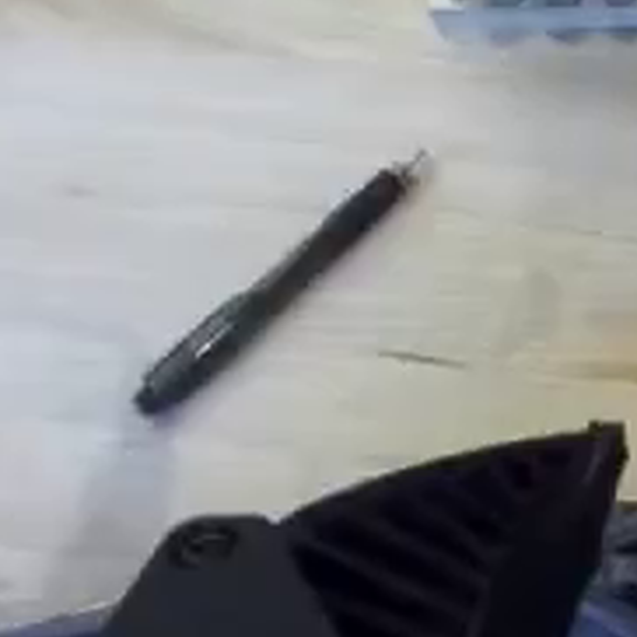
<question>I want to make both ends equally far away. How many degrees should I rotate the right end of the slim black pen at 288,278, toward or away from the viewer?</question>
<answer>turn it toward the viewer by 6 deg</answer>
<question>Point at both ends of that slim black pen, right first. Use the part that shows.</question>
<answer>424,155 and 140,410</answer>
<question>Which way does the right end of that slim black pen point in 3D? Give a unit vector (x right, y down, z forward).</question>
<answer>[0.70, -0.71, 0.09]</answer>
